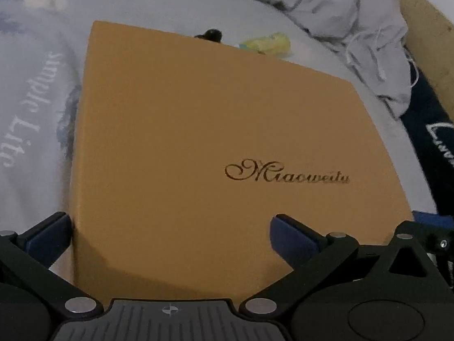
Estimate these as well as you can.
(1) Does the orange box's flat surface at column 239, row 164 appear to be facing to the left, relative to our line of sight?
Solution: No.
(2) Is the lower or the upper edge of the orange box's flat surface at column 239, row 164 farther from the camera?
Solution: Upper.
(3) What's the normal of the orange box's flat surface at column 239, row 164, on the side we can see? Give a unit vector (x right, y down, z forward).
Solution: (0.42, -0.51, -0.75)
